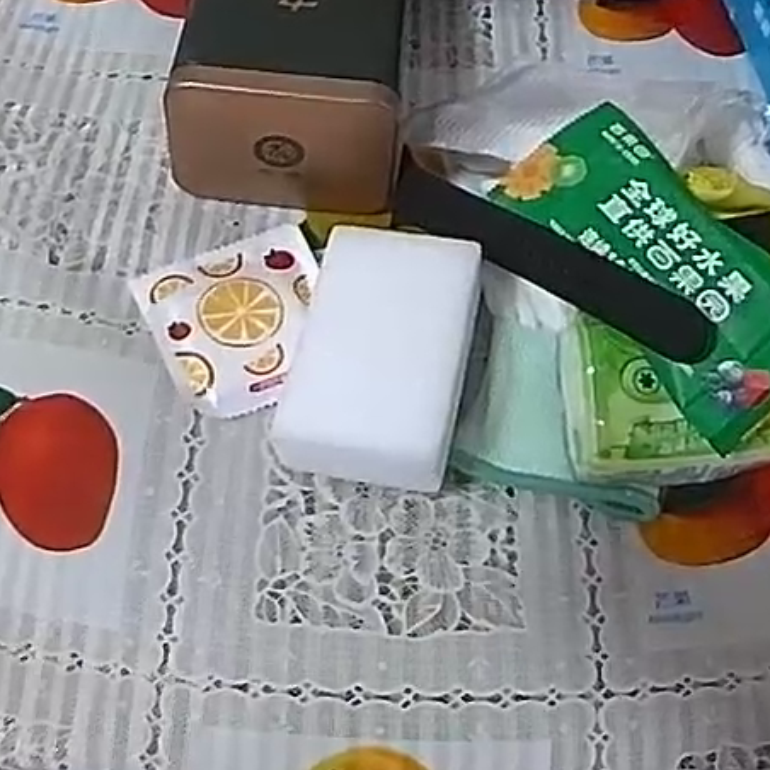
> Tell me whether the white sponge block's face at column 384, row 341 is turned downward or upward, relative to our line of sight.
Up.
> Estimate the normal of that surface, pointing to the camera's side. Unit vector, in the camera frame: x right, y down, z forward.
(-0.04, -0.39, -0.92)
